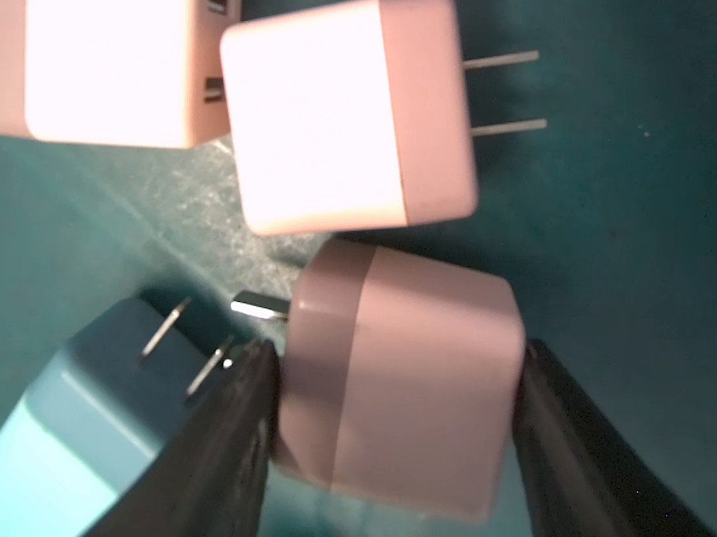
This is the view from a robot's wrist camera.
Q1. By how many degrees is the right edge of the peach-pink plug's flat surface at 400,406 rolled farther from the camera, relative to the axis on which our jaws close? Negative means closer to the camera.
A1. -3

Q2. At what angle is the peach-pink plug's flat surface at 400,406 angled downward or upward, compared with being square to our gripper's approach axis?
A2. upward by 25°

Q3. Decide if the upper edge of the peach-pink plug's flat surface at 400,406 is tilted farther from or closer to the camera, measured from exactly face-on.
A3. closer to the camera

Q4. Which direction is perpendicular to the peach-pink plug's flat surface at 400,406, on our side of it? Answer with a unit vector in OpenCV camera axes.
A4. [-0.10, 0.30, -0.95]

